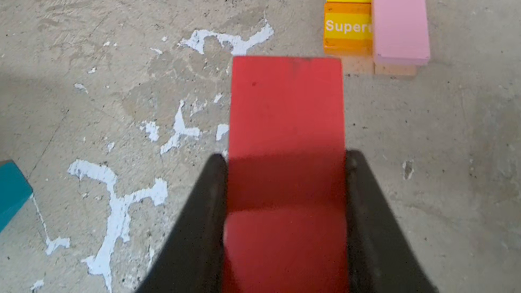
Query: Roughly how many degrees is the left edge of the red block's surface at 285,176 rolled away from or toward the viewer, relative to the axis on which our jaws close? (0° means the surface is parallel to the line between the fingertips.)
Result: 2° away
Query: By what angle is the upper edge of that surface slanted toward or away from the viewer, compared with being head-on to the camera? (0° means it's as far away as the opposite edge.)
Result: 6° toward
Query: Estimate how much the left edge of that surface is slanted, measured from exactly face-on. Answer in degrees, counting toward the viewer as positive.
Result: 0
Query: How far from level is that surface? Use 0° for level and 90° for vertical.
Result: 9°
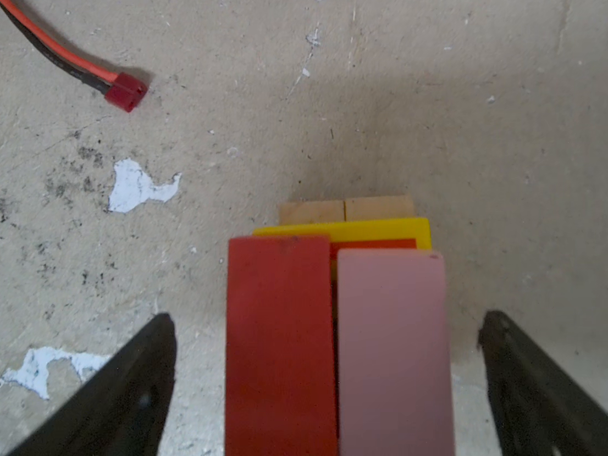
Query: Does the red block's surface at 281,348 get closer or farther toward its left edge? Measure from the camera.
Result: Farther
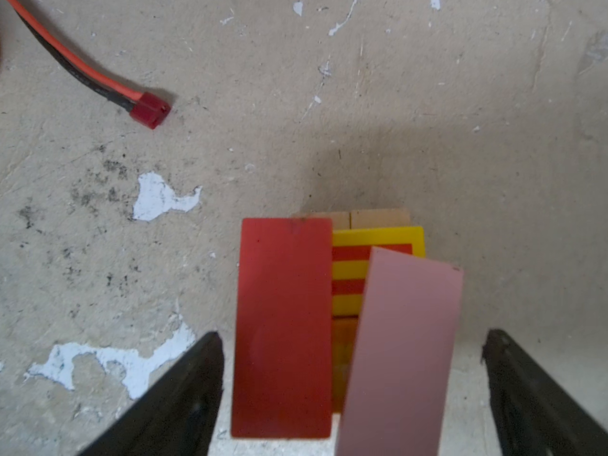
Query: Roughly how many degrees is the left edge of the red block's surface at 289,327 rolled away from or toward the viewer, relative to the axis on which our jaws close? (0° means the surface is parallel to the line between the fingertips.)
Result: 0°
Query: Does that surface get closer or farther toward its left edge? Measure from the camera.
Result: Farther
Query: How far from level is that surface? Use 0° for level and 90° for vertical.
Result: 2°
